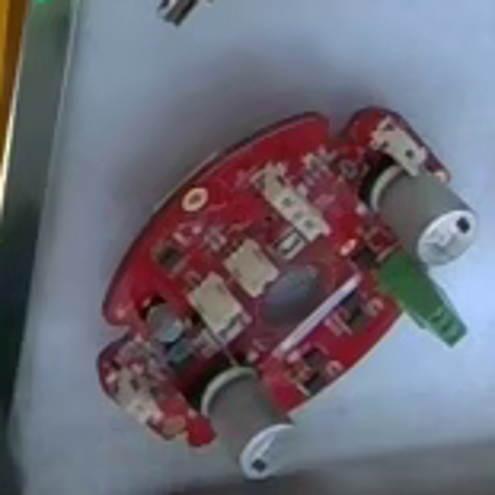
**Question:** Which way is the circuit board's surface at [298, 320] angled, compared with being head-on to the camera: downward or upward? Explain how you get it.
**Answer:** Normal (right, down, forward): x=0.56, y=0.65, z=-0.52
Result: Down

